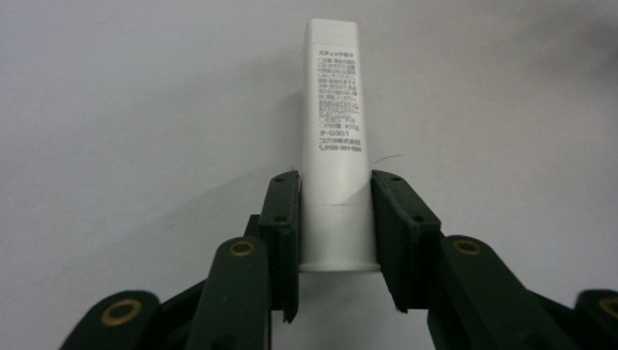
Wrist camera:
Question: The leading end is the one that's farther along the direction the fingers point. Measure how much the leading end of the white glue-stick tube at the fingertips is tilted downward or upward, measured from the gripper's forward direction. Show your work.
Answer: Ends: upper [335, 17]; lower [339, 271]
Axis, lower to upper (right, down, forward): [0.01, -0.97, 0.26]
Fingers: [0.00, -0.30, 0.95]
Result: 57° up

